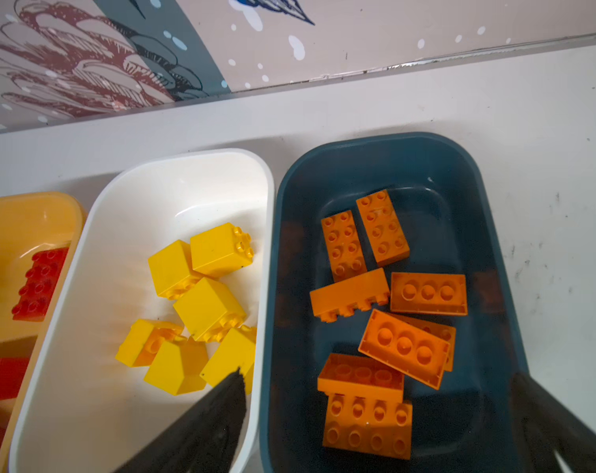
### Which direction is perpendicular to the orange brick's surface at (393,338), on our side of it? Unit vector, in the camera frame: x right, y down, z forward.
[-0.53, -0.44, -0.72]

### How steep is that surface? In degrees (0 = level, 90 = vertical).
14 degrees.

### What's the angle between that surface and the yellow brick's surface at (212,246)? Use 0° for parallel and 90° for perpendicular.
15 degrees.

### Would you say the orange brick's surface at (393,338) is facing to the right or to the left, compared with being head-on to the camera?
To the left.

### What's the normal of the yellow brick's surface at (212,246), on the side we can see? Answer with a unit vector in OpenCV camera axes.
[-0.34, -0.34, -0.87]

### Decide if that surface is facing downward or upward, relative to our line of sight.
Upward.

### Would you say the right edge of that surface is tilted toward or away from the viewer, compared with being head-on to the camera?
Toward the viewer.

